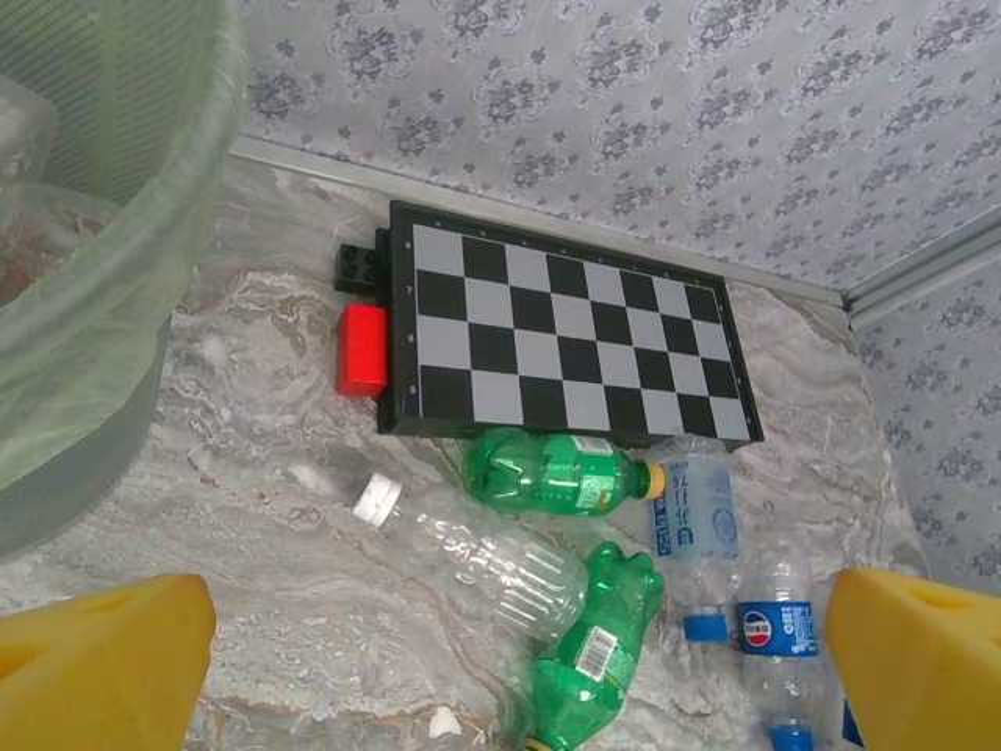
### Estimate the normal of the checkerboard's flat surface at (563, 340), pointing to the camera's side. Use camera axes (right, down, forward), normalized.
x=0.44, y=-0.38, z=-0.82

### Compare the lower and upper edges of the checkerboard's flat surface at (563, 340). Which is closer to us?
The lower edge

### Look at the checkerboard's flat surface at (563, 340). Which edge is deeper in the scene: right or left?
The right edge

